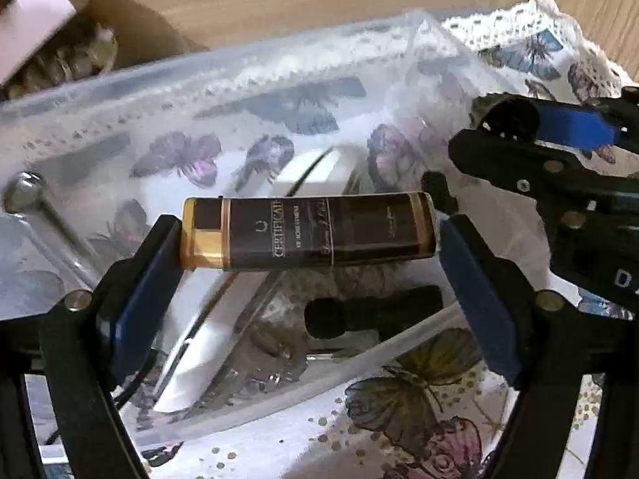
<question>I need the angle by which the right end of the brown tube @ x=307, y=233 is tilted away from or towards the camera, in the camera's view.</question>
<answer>7 degrees away</answer>
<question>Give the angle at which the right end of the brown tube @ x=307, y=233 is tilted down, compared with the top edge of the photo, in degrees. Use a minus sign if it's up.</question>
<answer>-2</answer>
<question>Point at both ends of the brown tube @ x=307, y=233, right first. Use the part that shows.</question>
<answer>x=435, y=224 and x=180, y=234</answer>
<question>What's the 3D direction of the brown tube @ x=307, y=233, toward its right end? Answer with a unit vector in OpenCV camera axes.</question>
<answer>(0.99, -0.05, 0.13)</answer>
